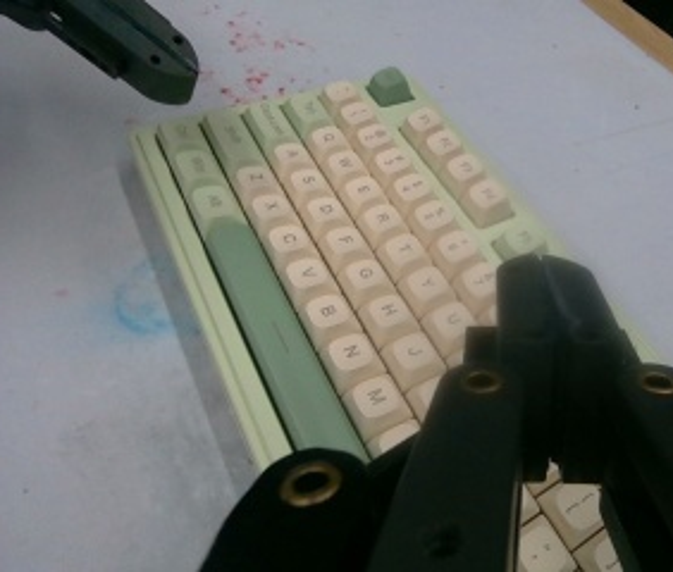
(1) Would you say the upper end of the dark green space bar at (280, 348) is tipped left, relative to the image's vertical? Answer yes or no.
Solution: yes
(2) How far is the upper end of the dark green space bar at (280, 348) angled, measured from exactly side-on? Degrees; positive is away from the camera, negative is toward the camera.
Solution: 34
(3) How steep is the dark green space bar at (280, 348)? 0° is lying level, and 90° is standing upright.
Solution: 0 degrees
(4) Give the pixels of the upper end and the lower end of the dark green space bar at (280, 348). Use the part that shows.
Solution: (217, 220) and (341, 471)
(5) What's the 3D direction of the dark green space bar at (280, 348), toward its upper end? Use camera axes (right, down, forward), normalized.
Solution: x=-0.40, y=-0.71, z=0.58
